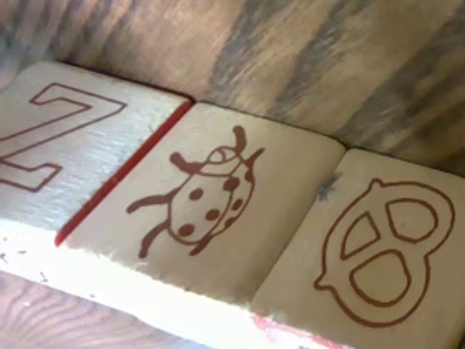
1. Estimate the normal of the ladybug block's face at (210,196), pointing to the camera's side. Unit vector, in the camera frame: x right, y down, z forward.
(-0.34, -0.45, -0.83)
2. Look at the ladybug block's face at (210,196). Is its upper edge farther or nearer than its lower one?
Farther
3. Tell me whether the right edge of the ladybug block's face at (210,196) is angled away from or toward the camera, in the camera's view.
Toward the camera
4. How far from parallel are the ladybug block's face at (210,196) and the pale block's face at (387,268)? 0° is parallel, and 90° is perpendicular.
1°
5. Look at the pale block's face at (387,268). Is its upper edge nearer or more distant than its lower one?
More distant
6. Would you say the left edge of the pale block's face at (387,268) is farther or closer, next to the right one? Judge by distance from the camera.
Farther
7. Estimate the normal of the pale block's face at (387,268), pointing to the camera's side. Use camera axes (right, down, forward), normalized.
(-0.36, -0.45, -0.82)
